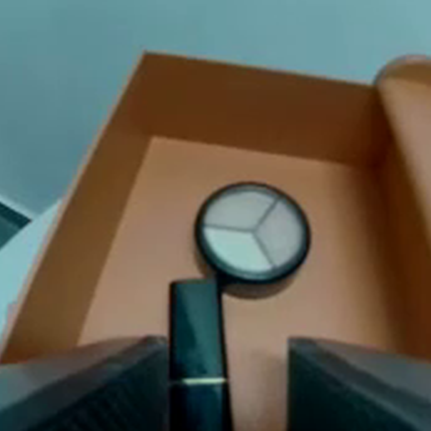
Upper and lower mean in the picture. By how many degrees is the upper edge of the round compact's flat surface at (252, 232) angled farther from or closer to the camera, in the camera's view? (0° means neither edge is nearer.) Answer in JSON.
{"direction": "farther", "degrees": 32}
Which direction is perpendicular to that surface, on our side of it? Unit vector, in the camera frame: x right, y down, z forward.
x=0.06, y=-0.57, z=-0.82
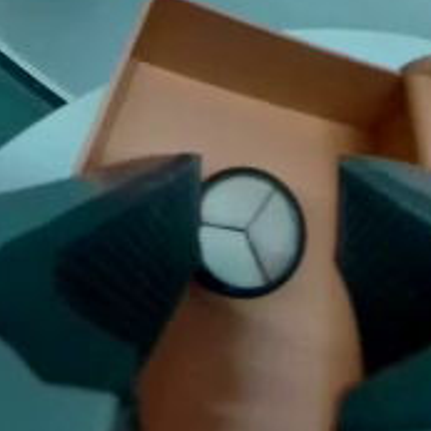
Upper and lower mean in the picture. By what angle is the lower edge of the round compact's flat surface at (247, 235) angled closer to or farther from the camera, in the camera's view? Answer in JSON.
{"direction": "closer", "degrees": 7}
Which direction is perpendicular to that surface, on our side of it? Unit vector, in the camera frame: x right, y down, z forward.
x=0.27, y=-0.15, z=-0.95
